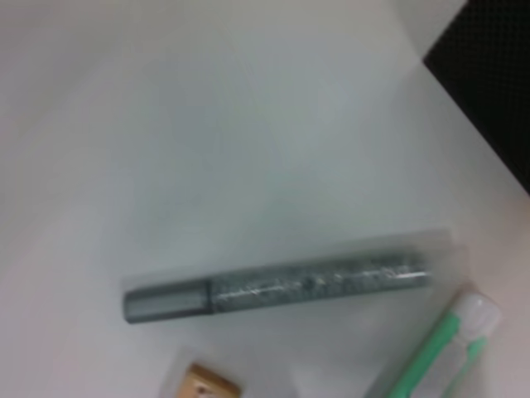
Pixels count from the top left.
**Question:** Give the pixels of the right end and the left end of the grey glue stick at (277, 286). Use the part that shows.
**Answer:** (429, 265) and (123, 309)

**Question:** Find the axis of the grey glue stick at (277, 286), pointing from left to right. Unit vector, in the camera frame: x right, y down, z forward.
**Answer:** x=0.99, y=-0.15, z=-0.04

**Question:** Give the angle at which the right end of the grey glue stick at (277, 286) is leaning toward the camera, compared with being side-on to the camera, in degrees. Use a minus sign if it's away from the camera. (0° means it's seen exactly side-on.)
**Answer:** 3

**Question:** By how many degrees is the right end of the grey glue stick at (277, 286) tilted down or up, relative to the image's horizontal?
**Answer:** 8° up.

